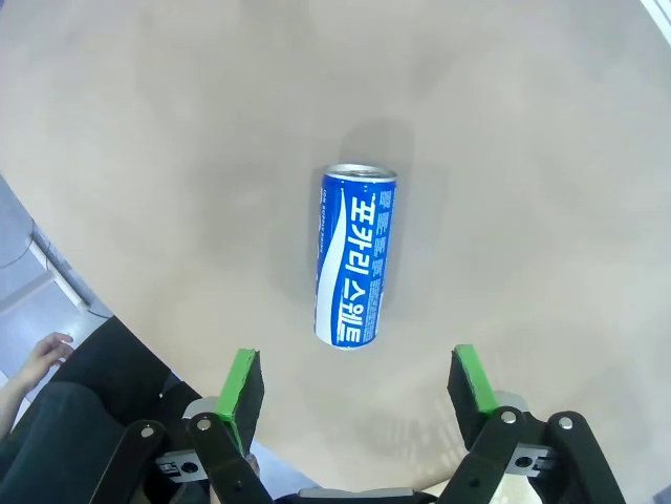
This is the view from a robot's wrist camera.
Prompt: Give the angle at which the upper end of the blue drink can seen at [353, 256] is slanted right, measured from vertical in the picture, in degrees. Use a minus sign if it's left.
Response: 5

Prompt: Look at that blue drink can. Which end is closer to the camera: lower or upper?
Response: Upper

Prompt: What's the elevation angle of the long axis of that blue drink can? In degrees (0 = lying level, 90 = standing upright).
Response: 2°

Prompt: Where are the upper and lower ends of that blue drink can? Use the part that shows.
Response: [361, 165] and [344, 348]

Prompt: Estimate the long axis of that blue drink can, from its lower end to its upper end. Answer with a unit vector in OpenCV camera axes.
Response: x=0.07, y=-0.94, z=-0.34

